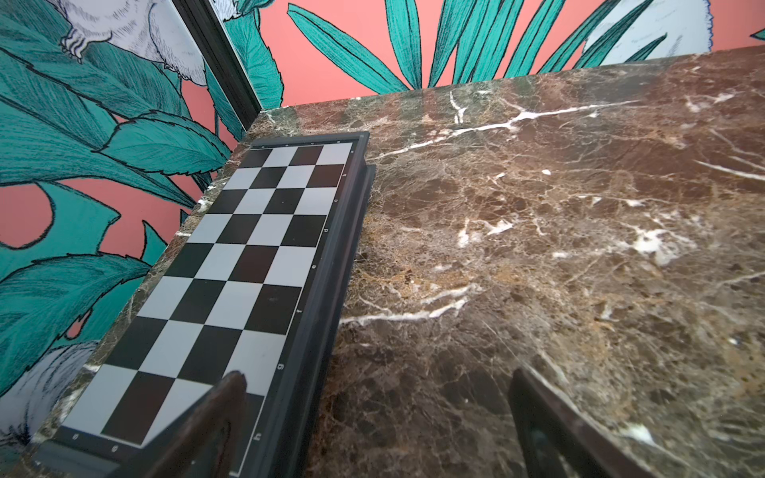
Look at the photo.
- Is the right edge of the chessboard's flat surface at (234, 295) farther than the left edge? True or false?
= False
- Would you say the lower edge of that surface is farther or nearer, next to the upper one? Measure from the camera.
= Nearer
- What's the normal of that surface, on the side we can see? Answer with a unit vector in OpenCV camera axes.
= [-0.15, -0.61, -0.78]
